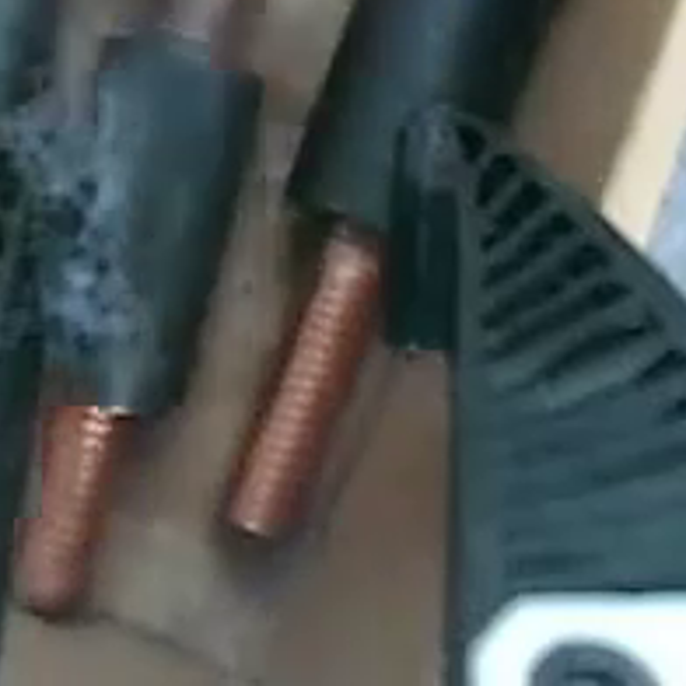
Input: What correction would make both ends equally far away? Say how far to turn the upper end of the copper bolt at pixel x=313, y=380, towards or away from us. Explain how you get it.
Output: Ends: upper x=370, y=235; lower x=253, y=535
Axis, lower to upper (right, down, forward): [0.38, -0.92, -0.11]
Result: turn it 8° away from us
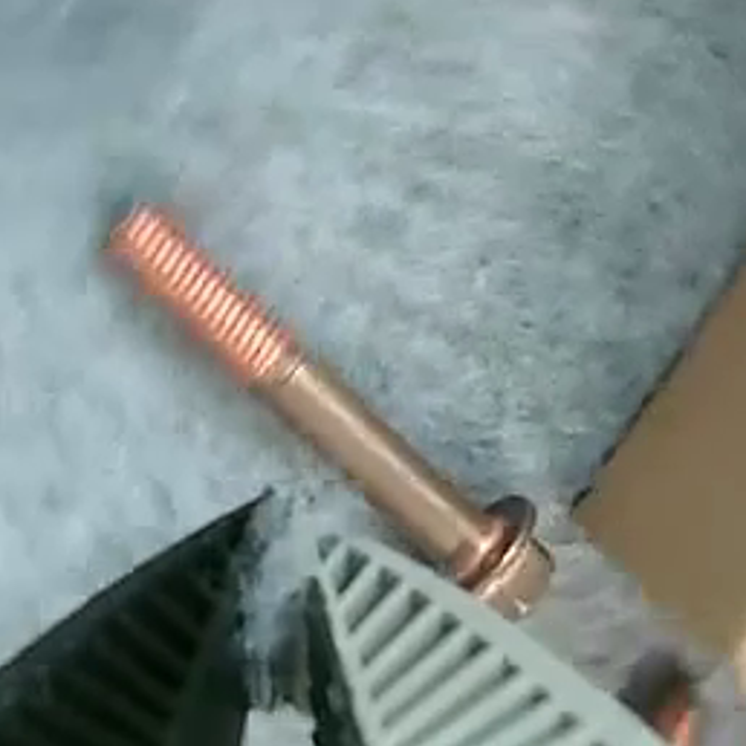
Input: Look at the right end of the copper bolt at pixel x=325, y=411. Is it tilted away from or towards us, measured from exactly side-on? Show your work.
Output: Ends: right x=533, y=604; left x=117, y=220
Axis, left to right (right, down, forward): [0.71, 0.67, 0.22]
Result: away from us
